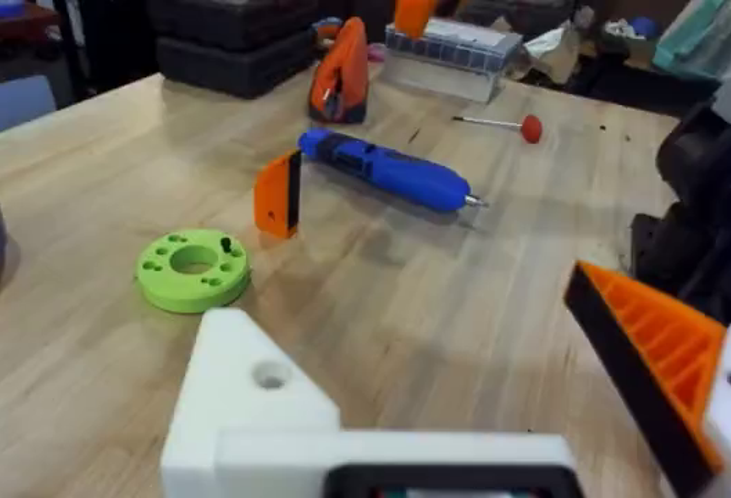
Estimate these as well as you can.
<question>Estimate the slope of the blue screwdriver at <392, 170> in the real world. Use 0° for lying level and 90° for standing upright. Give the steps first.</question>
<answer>Ends: left <300, 135>; right <485, 206>
Axis, right to left (right, down, forward): x=-0.84, y=-0.40, z=0.38
Up: x=0.12, y=-0.79, z=-0.60
Result: 1°</answer>
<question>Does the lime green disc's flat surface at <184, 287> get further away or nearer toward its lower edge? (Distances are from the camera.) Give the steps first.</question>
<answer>Normal (right, down, forward): x=0.11, y=-0.78, z=-0.61
Result: Nearer</answer>
